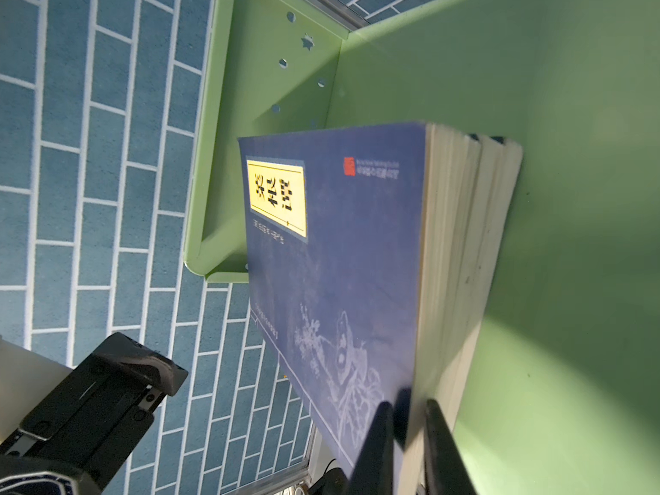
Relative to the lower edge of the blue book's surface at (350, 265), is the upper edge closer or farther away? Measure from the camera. closer
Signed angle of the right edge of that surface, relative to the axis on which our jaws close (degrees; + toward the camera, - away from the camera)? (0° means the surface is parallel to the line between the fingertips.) 50
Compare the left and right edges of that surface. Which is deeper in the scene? the left edge
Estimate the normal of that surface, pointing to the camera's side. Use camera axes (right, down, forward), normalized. x=-0.89, y=0.11, z=-0.43
